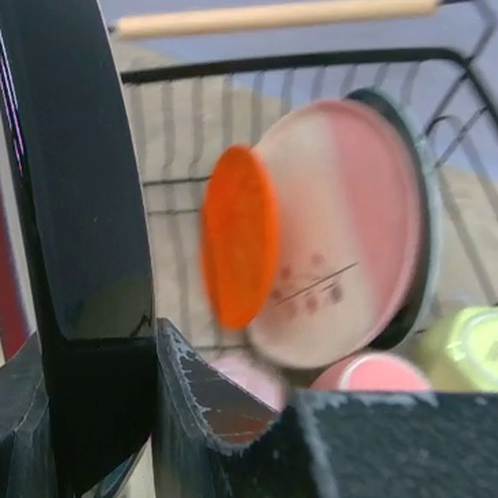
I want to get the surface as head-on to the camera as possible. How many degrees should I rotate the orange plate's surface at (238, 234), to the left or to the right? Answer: turn it right by 65 deg
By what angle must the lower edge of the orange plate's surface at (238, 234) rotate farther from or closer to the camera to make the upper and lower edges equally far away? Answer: turn it farther from the camera by 3 deg
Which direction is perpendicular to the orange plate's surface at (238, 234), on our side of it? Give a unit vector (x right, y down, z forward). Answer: x=-0.90, y=-0.01, z=-0.44
